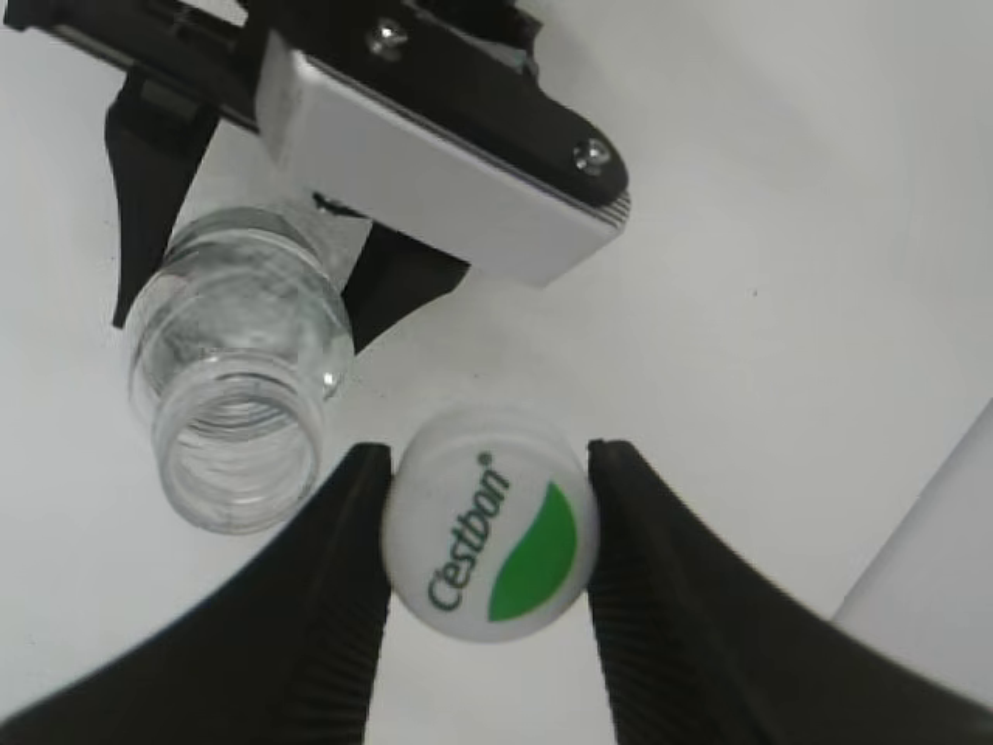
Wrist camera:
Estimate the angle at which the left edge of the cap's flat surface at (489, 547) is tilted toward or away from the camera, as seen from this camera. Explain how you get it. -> Normal (right, down, forward): x=-0.02, y=0.16, z=-0.99
Result: 2 deg away
